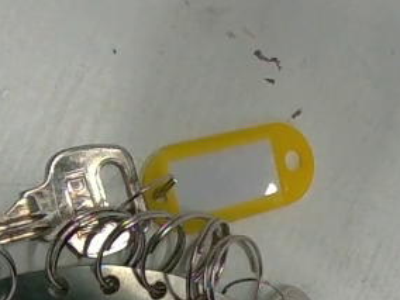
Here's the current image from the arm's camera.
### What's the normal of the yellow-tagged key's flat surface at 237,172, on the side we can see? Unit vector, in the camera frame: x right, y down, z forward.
[0.40, -0.07, -0.92]

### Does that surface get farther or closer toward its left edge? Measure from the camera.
Closer.

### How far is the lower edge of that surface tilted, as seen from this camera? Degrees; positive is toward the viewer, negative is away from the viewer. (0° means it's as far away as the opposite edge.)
2

